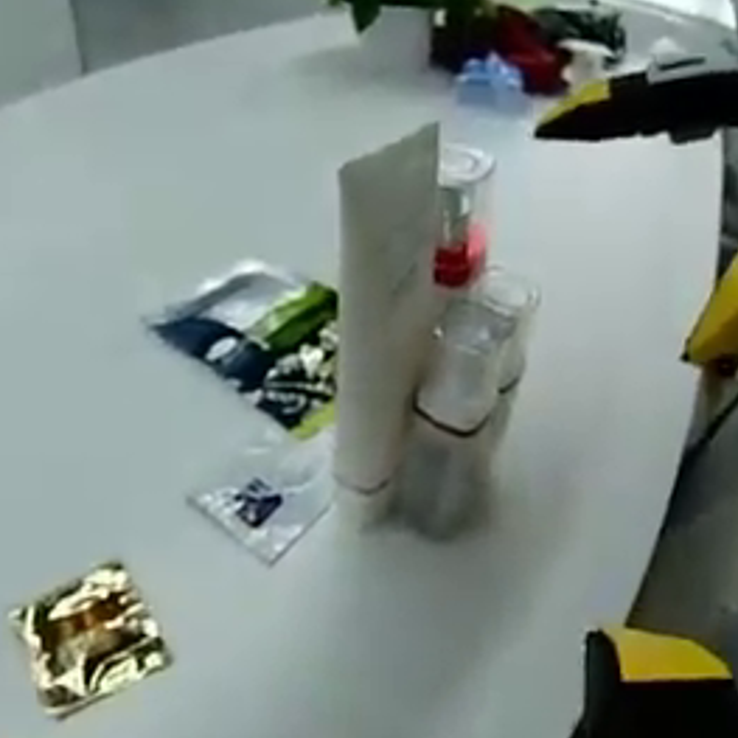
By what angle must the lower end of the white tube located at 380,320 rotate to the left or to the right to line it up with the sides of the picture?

turn it right by 5 degrees

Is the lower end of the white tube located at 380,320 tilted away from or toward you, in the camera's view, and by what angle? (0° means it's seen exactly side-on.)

away by 39 degrees

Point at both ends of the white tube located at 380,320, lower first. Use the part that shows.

357,519 and 392,120

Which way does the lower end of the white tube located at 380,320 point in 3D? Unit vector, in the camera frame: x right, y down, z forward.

[-0.08, 0.78, 0.63]

